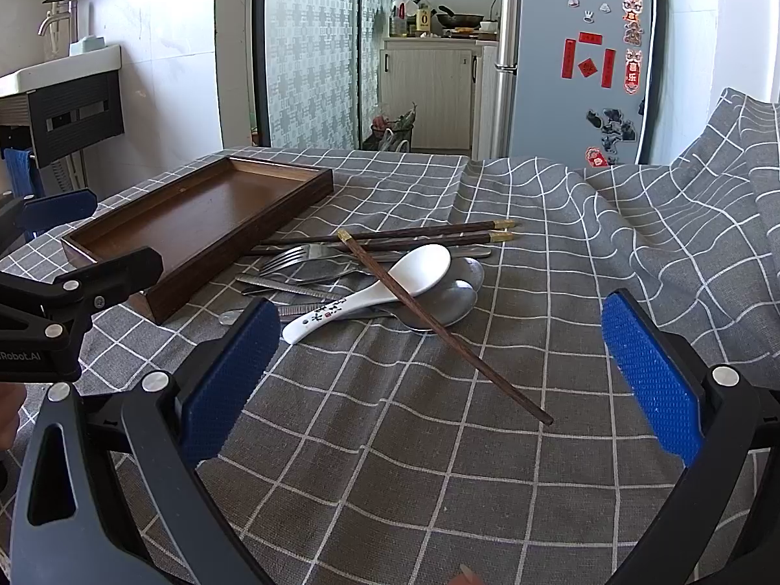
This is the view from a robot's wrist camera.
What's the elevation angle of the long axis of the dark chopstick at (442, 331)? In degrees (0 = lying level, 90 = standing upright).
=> 1 degree
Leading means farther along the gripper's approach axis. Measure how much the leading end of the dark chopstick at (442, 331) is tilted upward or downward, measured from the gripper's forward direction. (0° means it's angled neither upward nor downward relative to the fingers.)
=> Up by 5 degrees
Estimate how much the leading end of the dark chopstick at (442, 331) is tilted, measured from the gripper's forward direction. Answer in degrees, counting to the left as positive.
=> 36
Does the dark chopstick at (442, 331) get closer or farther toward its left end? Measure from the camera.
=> Farther
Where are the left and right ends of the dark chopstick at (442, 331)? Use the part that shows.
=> (338, 230) and (551, 423)
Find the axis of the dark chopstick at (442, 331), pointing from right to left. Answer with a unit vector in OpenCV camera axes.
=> [-0.49, -0.49, 0.72]
